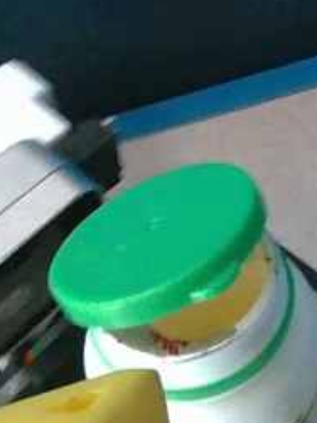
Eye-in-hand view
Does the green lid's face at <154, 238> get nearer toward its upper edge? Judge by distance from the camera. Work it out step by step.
Normal (right, down, forward): (-0.42, -0.75, -0.52)
Result: no
